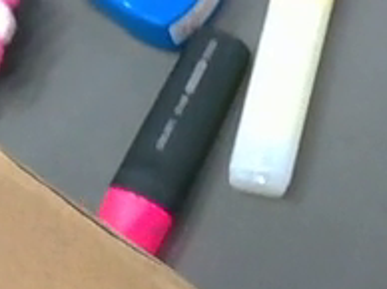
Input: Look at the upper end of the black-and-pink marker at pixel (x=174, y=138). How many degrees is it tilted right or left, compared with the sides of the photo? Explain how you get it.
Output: Ends: upper (x=228, y=32); lower (x=124, y=238)
Result: right by 27°
